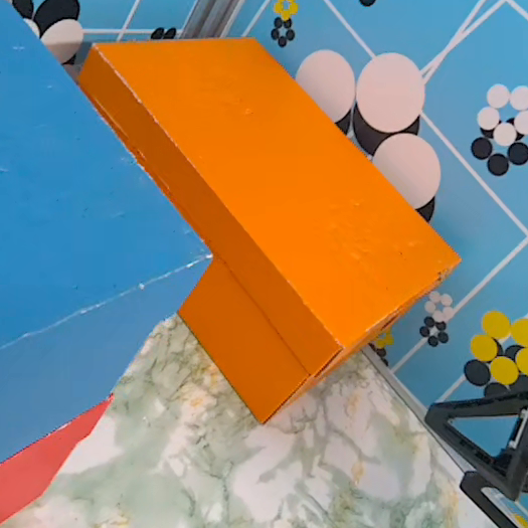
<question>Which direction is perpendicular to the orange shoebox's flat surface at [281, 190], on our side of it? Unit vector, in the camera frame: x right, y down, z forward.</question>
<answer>[0.53, -0.63, -0.58]</answer>
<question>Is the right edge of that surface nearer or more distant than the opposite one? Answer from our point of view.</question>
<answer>More distant.</answer>
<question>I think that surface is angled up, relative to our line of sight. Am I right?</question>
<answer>Yes.</answer>
